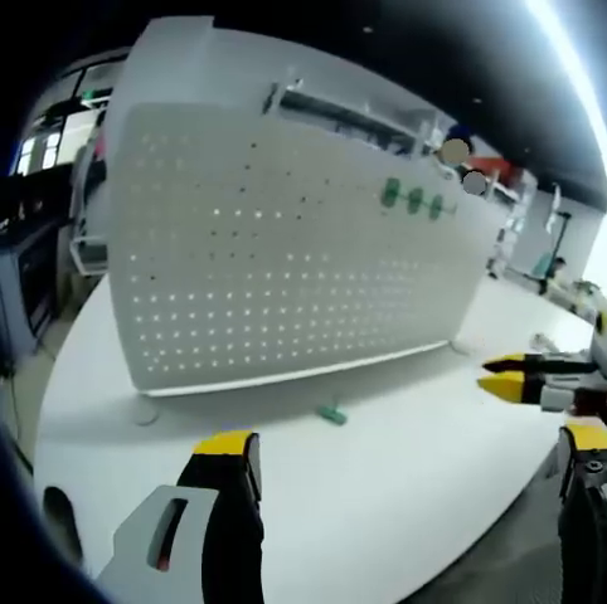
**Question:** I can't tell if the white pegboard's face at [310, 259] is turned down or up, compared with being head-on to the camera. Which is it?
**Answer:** down

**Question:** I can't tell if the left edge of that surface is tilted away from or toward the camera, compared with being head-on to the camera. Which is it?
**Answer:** toward the camera

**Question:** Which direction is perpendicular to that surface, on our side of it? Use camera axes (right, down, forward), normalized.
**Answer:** [0.36, 0.45, -0.82]

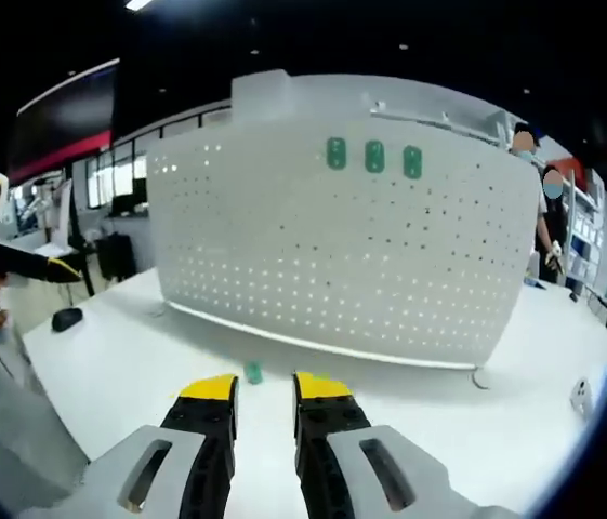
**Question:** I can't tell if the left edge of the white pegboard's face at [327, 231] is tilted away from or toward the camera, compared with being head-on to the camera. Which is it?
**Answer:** away from the camera

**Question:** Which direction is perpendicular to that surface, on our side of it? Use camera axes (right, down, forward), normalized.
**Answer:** [-0.25, 0.31, -0.92]

